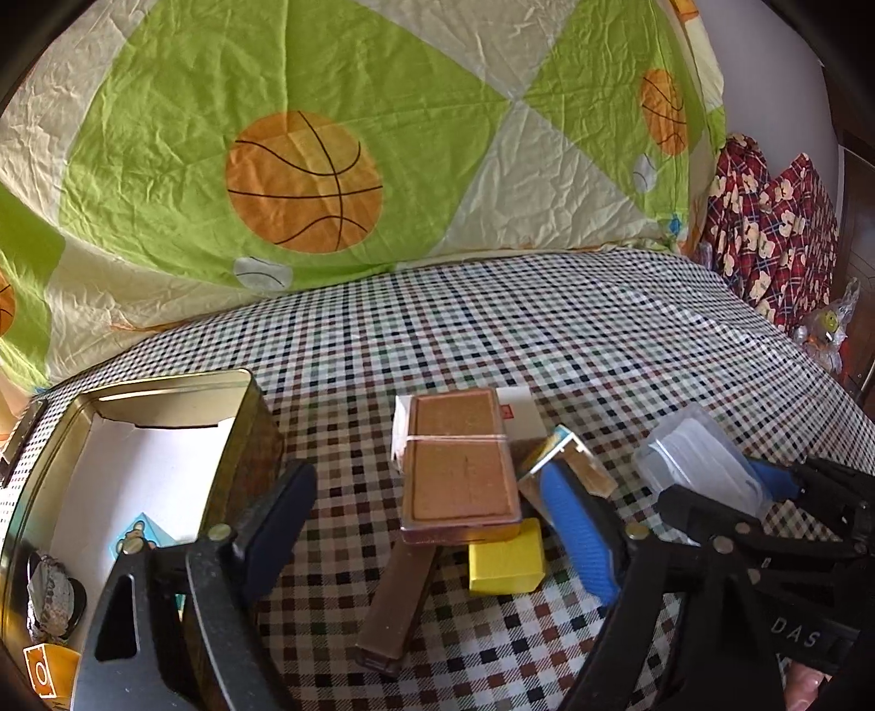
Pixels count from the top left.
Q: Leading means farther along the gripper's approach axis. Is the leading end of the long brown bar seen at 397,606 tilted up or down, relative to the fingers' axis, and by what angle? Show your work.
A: Ends: upper 419,540; lower 373,670
Axis, lower to upper (right, down, forward): x=0.24, y=-0.59, z=0.77
Fingers: x=-0.04, y=-0.21, z=0.98
Result: 26 degrees up.
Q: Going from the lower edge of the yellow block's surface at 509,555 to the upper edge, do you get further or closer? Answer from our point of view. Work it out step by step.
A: Normal (right, down, forward): x=-0.08, y=-0.71, z=-0.70
Result: Further.
